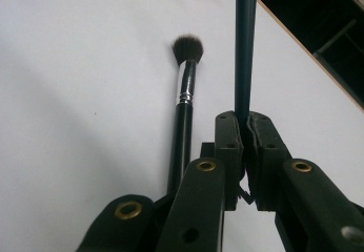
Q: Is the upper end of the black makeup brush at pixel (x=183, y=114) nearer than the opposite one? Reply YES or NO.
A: NO
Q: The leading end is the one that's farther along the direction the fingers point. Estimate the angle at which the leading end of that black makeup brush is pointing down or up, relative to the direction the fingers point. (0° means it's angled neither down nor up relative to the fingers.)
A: up by 36 deg
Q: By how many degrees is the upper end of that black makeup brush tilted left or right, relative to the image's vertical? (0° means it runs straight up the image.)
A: right by 5 deg
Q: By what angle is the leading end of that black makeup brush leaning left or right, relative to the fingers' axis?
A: left by 3 deg
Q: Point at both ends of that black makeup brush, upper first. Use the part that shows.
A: (x=190, y=35) and (x=176, y=193)
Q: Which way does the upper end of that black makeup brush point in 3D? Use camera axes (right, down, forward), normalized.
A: (0.07, -0.80, 0.59)
